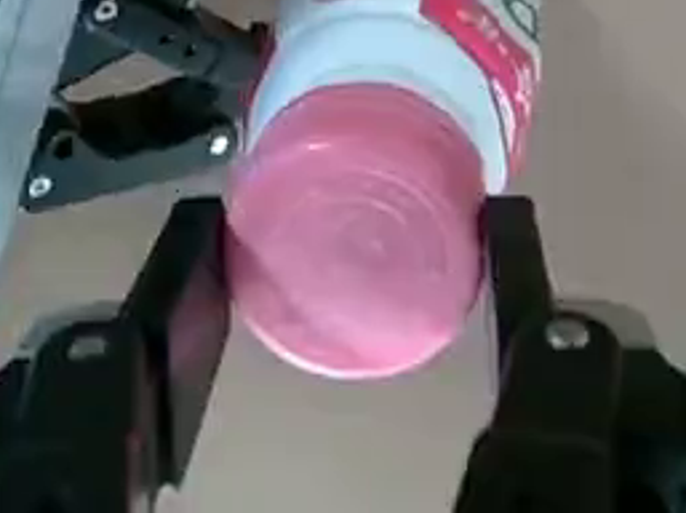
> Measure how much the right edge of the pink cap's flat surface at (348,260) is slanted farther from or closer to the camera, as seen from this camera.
closer by 8 degrees
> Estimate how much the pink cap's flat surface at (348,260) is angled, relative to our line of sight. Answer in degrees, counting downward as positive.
19
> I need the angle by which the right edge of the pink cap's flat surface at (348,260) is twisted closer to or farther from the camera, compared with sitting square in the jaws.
closer by 3 degrees
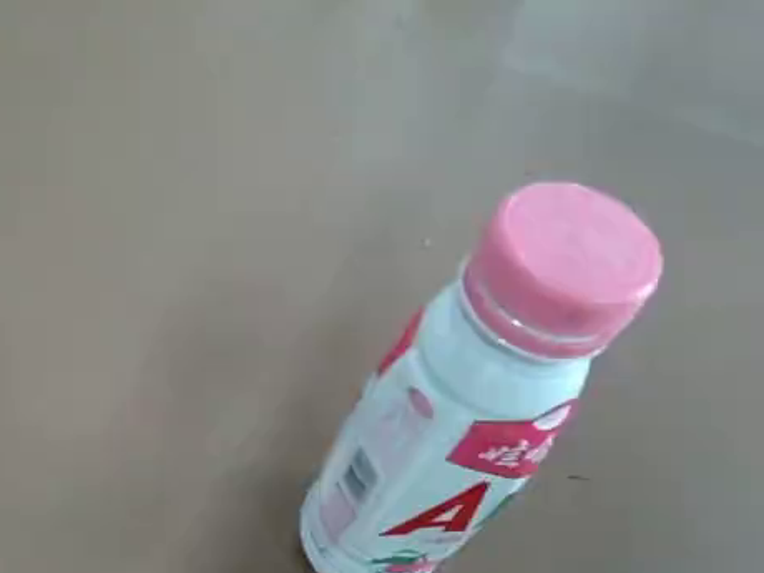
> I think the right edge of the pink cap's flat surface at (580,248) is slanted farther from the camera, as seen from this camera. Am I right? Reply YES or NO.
YES
